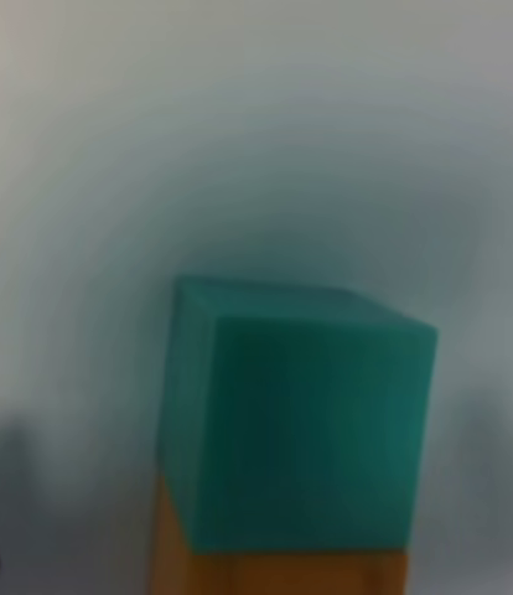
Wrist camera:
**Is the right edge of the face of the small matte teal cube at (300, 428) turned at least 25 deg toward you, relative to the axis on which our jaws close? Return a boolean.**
False

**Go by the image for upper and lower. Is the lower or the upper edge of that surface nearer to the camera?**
Upper.

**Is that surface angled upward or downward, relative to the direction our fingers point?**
Up.

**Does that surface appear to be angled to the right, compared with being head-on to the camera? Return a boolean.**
True

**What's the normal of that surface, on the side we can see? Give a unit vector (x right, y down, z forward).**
[0.30, 0.15, -0.94]

